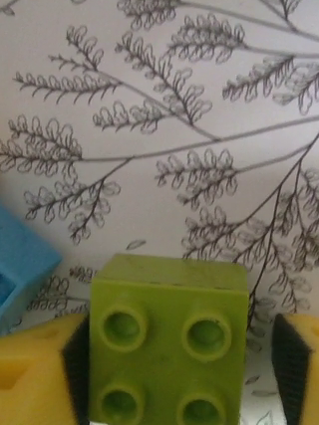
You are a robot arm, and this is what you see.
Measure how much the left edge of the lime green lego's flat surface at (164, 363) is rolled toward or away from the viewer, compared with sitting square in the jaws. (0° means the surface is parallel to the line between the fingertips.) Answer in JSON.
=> {"direction": "away", "degrees": 2}
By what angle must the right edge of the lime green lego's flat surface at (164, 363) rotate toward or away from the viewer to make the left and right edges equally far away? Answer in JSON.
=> {"turn": "away", "degrees": 5}
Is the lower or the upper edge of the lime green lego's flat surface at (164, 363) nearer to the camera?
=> Upper
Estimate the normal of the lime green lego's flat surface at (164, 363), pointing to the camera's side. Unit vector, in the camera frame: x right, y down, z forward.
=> x=-0.10, y=0.15, z=-0.98
